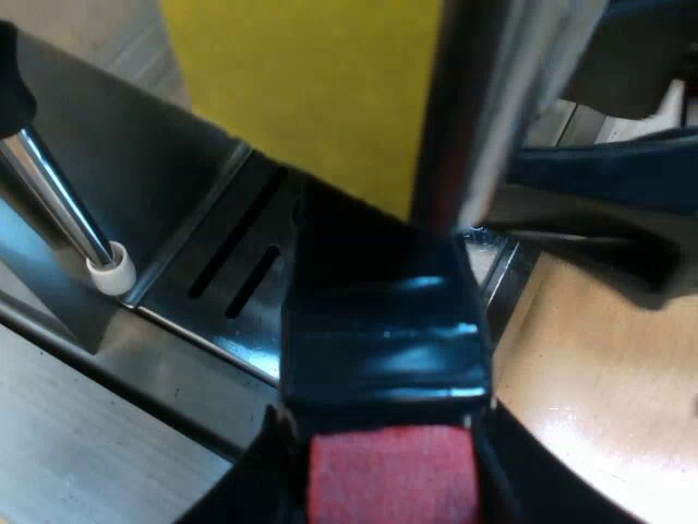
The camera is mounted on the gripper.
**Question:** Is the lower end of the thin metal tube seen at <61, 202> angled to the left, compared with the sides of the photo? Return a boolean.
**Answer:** false

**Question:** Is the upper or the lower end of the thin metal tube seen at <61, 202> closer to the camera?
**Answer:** upper

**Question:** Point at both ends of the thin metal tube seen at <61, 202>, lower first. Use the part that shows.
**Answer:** <107, 266> and <12, 134>

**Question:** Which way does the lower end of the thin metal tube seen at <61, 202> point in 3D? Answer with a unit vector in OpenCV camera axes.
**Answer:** (-0.04, 0.41, 0.91)

